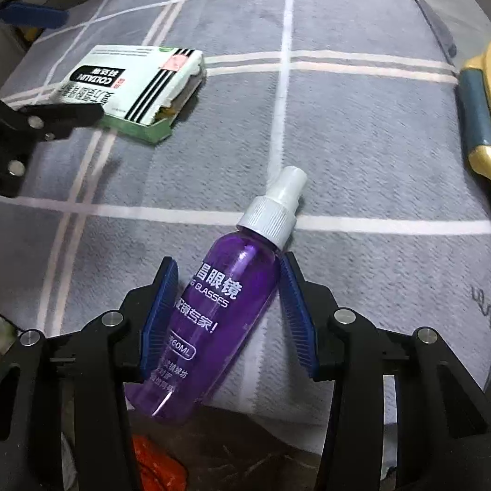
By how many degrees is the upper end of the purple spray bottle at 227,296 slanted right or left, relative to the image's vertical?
30° right
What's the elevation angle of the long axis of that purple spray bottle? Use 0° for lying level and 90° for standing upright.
6°
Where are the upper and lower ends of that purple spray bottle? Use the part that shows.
296,167 and 152,418
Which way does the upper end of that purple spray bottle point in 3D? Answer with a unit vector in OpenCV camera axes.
[0.47, -0.85, 0.25]
